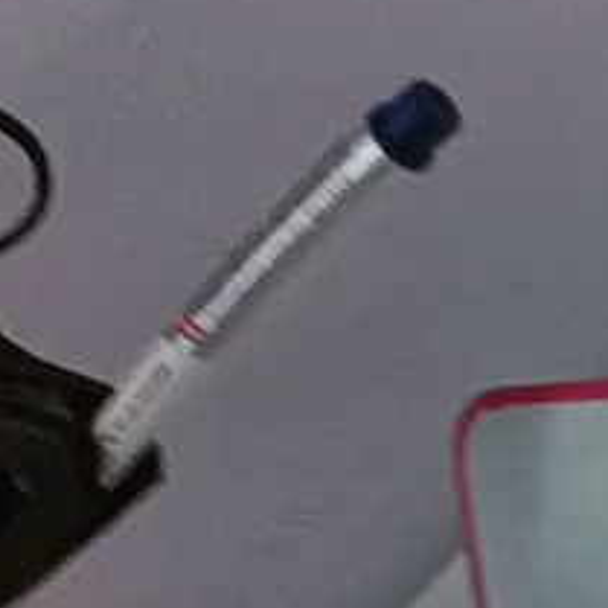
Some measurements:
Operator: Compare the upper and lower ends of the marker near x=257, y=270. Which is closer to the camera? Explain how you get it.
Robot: Ends: lower x=85, y=465; upper x=443, y=92
Axis, upper to lower (right, down, forward): [-0.58, 0.54, 0.60]
Result: Upper.
